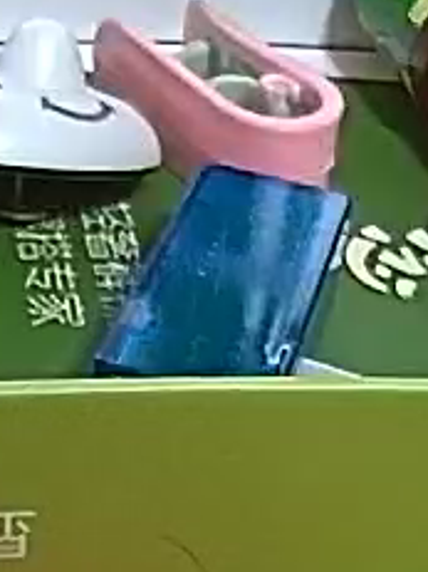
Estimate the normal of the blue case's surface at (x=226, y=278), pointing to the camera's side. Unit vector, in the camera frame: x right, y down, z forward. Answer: x=0.14, y=-0.79, z=-0.60
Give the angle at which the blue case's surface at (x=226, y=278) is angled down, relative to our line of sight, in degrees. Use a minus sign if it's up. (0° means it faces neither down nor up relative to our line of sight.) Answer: -53
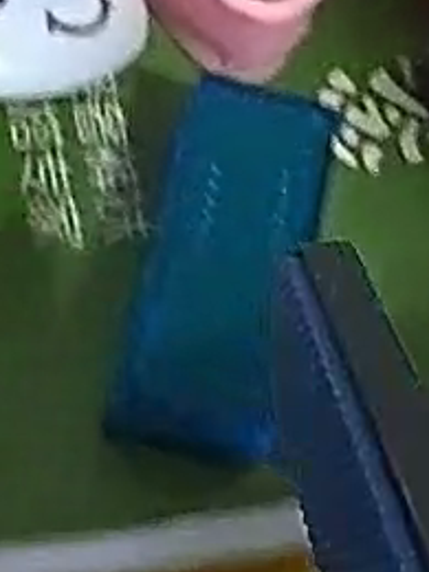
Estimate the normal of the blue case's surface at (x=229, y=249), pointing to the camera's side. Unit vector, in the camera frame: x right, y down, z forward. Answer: x=0.23, y=-0.43, z=-0.87
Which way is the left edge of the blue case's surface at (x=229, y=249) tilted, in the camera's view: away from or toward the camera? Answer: toward
